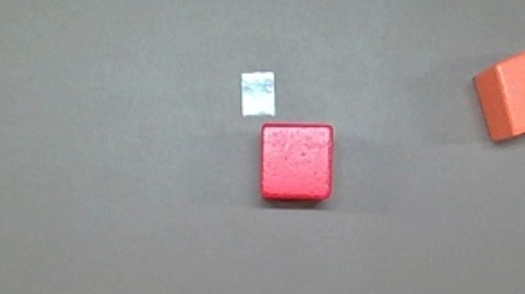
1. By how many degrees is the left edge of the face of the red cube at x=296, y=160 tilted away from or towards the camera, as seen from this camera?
0°
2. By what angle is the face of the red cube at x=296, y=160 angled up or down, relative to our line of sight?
Down by 4°
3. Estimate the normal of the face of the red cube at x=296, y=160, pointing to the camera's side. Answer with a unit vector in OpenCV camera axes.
(-0.05, 0.05, -1.00)
